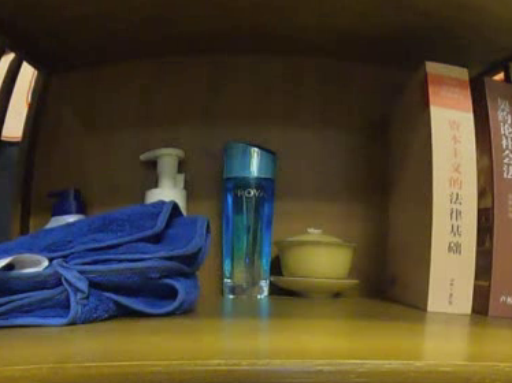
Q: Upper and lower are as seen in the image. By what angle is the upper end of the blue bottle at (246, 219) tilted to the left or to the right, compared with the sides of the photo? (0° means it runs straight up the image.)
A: right by 1 degree
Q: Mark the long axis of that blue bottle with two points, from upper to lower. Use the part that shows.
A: (248, 141) and (246, 299)
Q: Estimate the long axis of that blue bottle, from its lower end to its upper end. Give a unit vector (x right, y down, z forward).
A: x=0.01, y=-0.99, z=0.13
